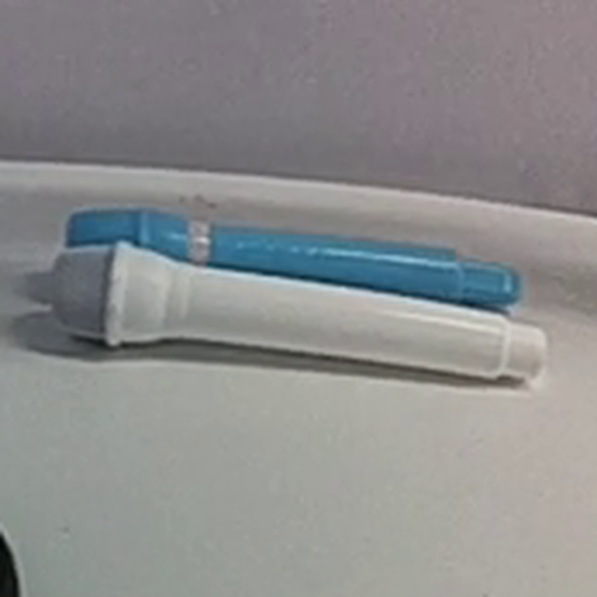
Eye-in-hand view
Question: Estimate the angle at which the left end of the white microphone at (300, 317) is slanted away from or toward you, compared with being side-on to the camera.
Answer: 5 degrees toward

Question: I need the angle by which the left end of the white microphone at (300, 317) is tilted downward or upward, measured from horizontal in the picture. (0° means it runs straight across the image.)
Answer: 8 degrees up

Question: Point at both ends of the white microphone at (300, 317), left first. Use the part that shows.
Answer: (54, 286) and (545, 356)

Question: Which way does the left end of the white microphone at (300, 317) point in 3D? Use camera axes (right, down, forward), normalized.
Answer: x=-0.99, y=-0.13, z=-0.08

